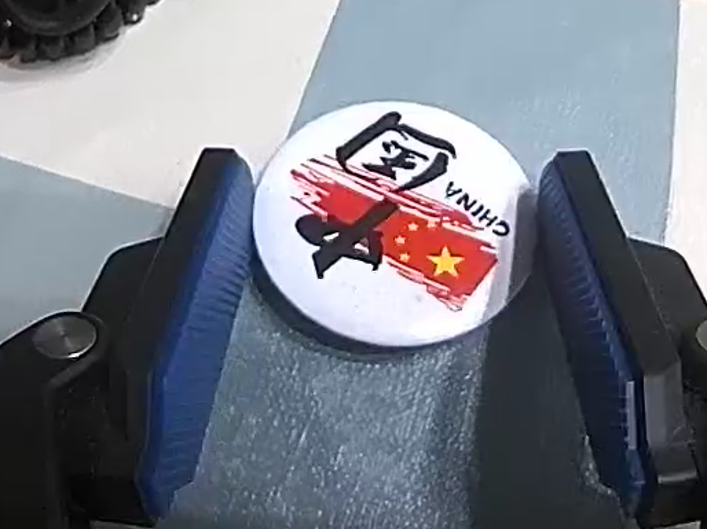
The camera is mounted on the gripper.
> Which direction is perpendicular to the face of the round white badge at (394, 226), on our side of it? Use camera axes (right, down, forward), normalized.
x=-0.02, y=-0.38, z=-0.93
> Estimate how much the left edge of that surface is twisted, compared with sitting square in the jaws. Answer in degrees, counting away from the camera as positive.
-1
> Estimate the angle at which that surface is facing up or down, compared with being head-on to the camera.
25° up
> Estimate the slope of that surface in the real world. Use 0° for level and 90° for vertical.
5°
